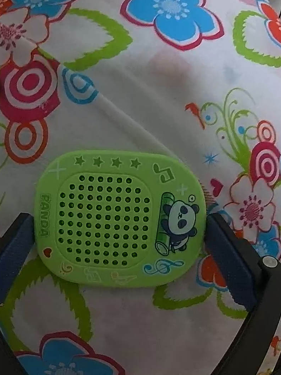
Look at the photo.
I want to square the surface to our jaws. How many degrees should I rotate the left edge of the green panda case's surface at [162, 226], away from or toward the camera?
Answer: turn it 1 degree toward the camera
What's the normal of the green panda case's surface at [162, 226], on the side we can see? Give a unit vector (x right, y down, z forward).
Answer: [0.08, -0.04, -1.00]
